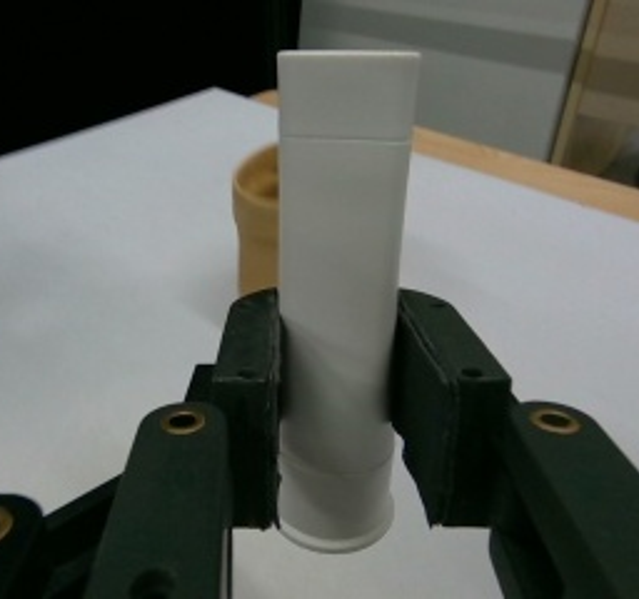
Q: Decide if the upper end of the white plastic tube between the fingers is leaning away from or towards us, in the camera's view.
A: towards us
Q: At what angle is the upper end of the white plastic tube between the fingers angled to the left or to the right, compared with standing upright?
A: 1° to the right
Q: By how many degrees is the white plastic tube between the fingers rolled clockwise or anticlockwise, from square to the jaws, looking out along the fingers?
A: 0°
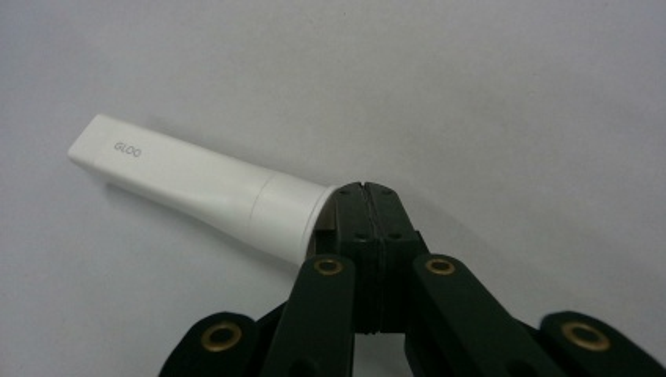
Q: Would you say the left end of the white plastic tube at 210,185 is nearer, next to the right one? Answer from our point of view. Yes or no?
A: no
